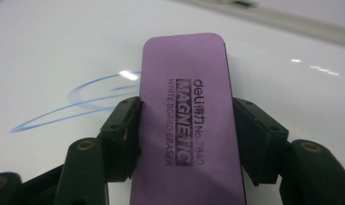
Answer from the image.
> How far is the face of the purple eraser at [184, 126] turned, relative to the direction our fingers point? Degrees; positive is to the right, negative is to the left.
-8
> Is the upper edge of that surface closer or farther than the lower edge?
Farther
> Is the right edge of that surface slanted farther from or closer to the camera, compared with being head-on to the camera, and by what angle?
Closer to the camera by 1°
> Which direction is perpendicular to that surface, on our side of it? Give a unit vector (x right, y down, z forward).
x=-0.08, y=-0.33, z=-0.94
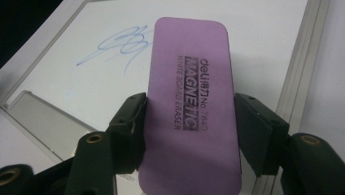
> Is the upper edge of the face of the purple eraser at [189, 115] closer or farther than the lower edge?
Farther
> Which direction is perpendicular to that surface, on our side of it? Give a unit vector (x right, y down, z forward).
x=0.00, y=-0.34, z=-0.94
